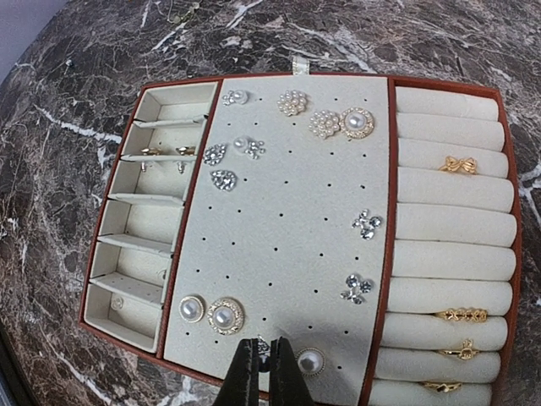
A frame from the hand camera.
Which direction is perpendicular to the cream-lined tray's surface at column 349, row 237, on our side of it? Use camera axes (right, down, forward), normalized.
(-0.23, -0.28, -0.93)
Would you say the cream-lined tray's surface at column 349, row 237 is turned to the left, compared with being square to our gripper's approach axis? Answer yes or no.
Yes.
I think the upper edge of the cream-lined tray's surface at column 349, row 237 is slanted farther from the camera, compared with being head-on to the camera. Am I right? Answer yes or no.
Yes.
